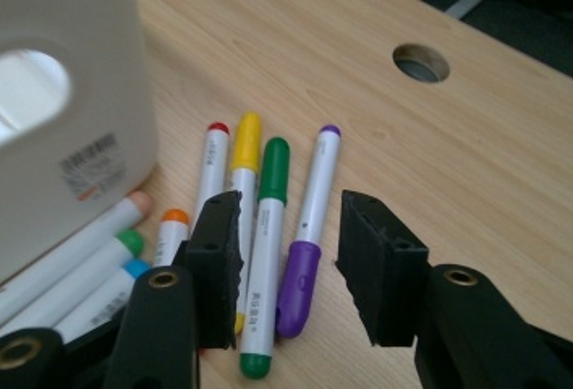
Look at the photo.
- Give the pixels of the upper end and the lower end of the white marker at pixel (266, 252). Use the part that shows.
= (280, 138) and (251, 378)
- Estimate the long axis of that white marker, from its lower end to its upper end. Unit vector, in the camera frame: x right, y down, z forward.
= (0.08, -0.85, 0.51)
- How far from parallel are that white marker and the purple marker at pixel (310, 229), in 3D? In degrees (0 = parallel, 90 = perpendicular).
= 9°
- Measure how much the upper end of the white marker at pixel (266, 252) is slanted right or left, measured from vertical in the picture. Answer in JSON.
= {"direction": "right", "degrees": 7}
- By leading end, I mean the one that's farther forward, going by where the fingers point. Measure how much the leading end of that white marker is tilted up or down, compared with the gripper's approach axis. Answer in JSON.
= {"direction": "up", "degrees": 42}
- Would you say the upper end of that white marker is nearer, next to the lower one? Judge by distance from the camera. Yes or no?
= no
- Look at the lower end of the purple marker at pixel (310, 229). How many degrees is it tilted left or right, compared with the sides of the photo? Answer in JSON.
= {"direction": "left", "degrees": 12}
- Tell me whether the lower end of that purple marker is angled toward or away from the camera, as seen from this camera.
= toward
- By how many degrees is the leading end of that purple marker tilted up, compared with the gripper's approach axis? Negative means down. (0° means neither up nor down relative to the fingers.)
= 39
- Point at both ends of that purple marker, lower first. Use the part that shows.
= (286, 337) and (332, 125)
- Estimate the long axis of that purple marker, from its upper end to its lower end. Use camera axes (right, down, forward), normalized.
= (-0.22, 0.80, -0.55)
